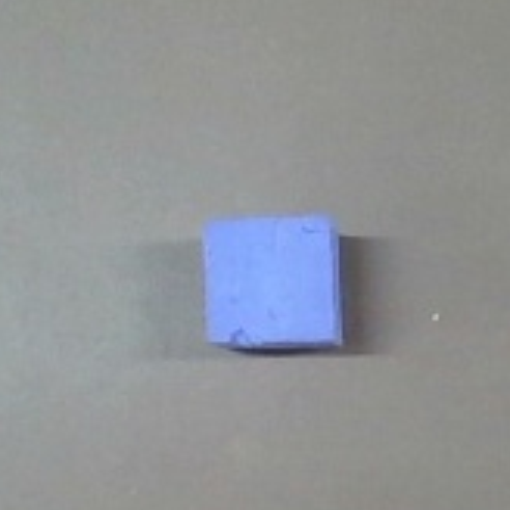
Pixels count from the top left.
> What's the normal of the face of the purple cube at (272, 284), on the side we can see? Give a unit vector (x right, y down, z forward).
x=-0.11, y=-0.12, z=-0.99
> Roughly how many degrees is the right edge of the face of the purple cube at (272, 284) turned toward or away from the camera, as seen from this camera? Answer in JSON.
{"direction": "toward", "degrees": 6}
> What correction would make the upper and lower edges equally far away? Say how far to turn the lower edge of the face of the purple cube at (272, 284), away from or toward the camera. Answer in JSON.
{"turn": "away", "degrees": 6}
